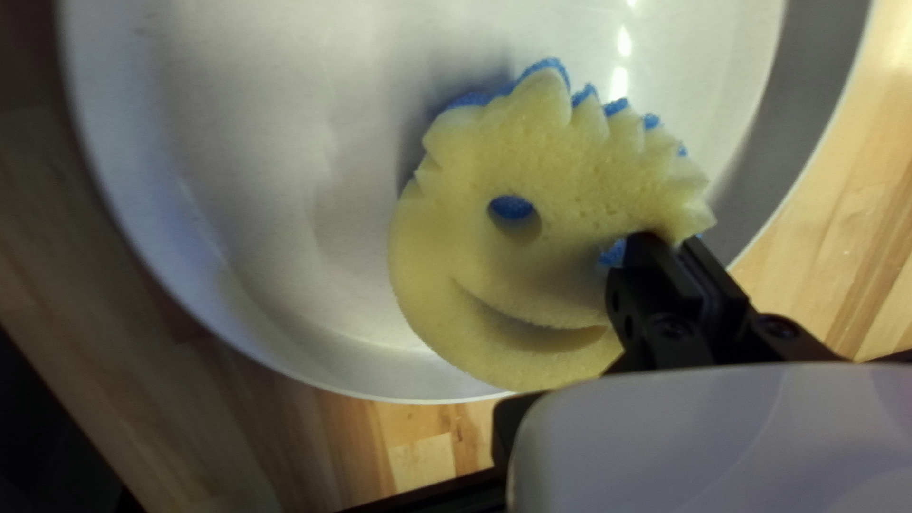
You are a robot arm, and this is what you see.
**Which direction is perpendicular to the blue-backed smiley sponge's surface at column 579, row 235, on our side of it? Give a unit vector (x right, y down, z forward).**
[-0.22, 0.46, -0.86]

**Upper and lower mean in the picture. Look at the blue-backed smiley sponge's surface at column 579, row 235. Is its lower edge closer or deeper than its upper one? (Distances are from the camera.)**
deeper

